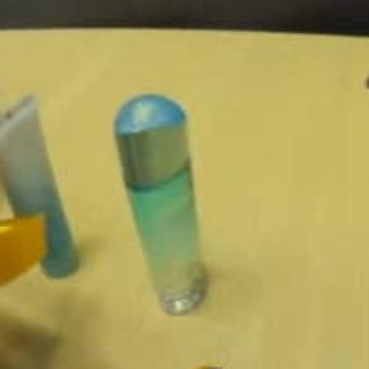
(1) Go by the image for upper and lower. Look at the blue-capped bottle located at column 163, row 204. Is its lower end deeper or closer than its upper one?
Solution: deeper
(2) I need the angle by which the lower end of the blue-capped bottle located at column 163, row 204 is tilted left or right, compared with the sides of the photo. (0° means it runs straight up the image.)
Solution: 12 degrees right
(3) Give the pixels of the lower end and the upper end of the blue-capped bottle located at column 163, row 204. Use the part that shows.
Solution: column 189, row 312 and column 143, row 94
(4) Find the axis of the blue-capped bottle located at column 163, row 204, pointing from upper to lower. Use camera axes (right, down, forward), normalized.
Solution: x=0.11, y=0.79, z=0.61
